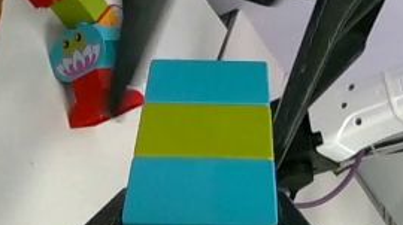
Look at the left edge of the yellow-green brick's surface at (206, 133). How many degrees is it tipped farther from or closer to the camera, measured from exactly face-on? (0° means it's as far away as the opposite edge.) 0 deg
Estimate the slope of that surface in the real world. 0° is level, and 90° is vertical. 56 deg
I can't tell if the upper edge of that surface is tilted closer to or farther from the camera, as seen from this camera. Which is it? farther from the camera
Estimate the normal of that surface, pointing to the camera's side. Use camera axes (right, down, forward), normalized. (0.00, -0.77, -0.64)
